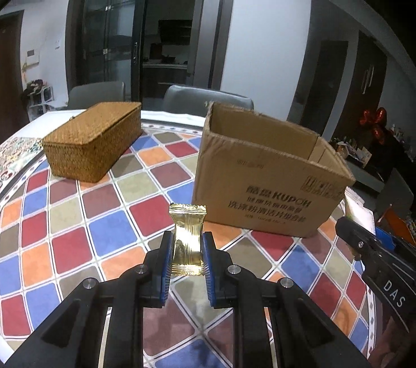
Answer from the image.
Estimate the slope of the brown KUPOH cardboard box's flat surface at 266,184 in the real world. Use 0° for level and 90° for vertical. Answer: 89°
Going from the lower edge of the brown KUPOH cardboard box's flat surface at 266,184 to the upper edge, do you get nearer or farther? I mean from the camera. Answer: Nearer
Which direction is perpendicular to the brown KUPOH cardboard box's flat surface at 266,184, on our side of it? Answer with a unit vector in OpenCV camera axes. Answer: [-0.11, 0.65, -0.75]
